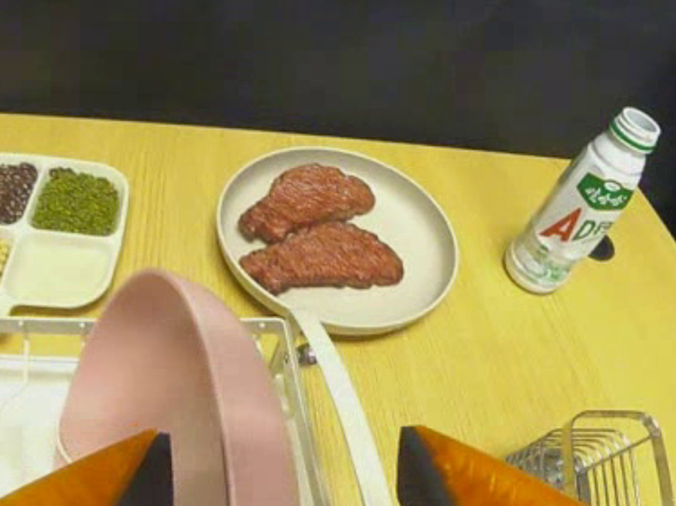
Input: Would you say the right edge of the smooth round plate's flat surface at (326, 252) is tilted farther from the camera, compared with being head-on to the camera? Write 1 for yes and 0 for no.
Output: 1
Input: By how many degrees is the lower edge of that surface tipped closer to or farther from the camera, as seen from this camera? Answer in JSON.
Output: {"direction": "closer", "degrees": 40}
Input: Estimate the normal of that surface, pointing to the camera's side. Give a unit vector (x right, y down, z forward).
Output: (0.31, -0.61, -0.73)
